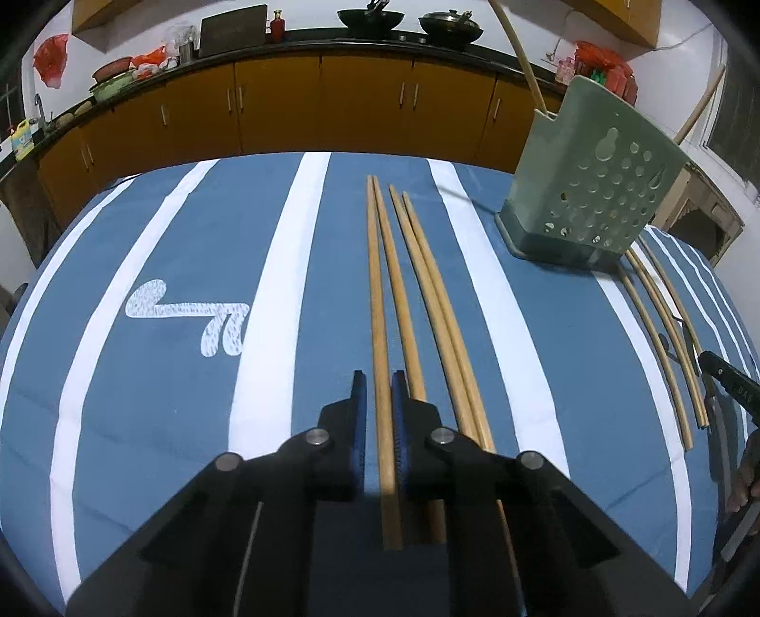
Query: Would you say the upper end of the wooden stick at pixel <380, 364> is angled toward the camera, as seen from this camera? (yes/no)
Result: No
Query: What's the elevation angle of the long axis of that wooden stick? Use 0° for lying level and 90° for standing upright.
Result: 0°
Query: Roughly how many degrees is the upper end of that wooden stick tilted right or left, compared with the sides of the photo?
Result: 4° left
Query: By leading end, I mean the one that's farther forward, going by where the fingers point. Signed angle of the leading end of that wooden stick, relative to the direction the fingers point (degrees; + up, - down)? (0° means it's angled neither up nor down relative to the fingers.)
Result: 37
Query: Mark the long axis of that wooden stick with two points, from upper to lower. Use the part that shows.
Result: <368, 176> and <393, 550>
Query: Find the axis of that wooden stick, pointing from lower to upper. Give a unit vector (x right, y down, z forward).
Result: [-0.06, -0.79, 0.61]
